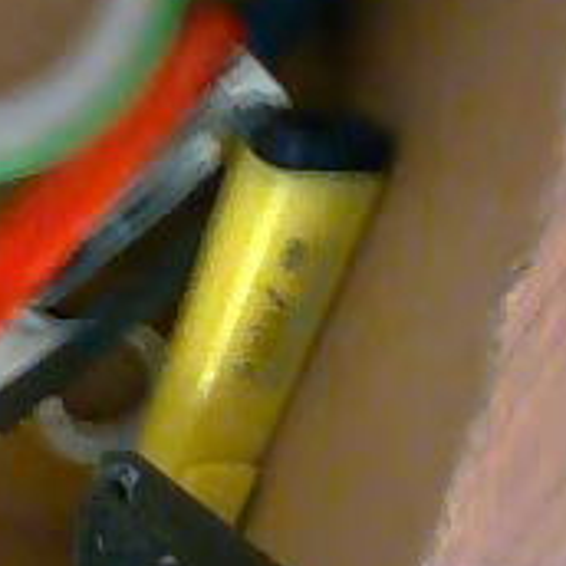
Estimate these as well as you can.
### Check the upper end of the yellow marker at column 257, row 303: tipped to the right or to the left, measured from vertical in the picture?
Right

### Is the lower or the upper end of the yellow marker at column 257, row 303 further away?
Lower

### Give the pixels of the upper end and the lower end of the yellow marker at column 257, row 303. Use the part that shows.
column 334, row 110 and column 178, row 496

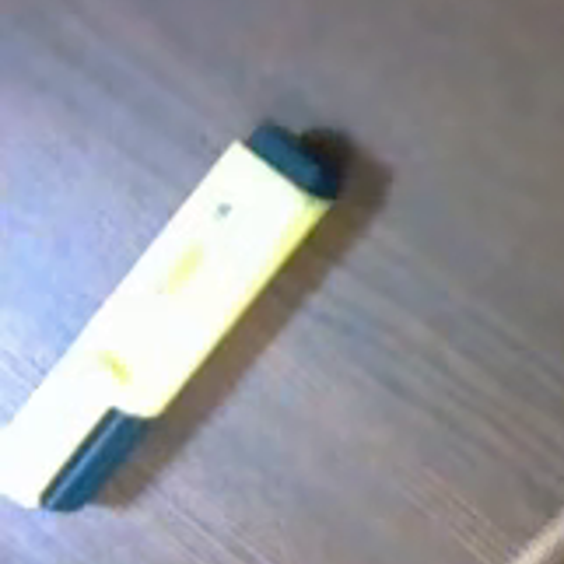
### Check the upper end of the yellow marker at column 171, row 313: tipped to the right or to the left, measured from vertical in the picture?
Right

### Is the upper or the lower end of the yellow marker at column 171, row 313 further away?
Lower

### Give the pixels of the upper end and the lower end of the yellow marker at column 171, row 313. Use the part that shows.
column 304, row 141 and column 20, row 503

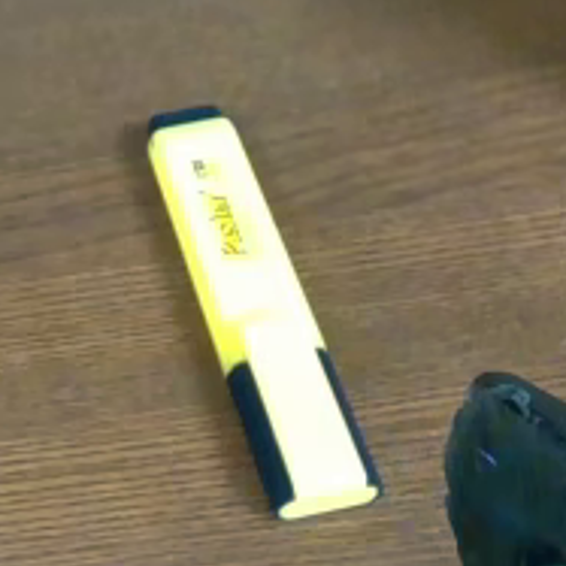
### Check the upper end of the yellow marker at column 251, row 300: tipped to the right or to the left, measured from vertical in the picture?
Left

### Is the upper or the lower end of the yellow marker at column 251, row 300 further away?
Upper

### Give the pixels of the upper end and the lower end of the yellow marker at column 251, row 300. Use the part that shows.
column 177, row 110 and column 333, row 513

